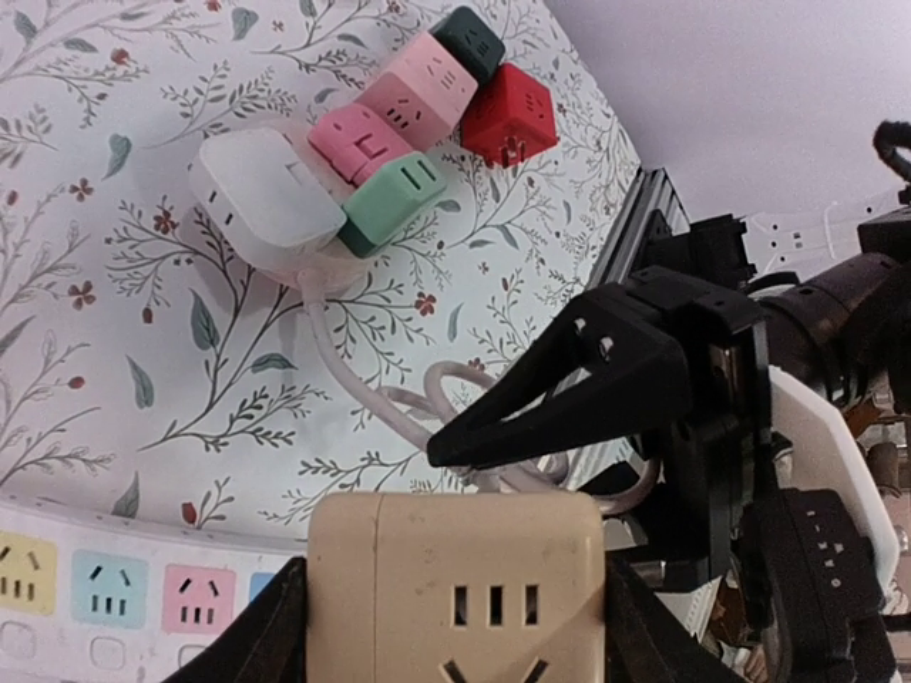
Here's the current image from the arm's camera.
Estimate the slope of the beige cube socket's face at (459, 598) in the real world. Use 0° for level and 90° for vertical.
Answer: 44°
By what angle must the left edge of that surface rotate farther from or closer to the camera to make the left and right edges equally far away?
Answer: turn it 1° closer to the camera
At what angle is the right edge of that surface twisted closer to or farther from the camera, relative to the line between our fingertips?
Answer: 2° closer to the camera
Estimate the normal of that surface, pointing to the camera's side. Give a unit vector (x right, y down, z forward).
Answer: x=-0.02, y=-0.34, z=-0.94
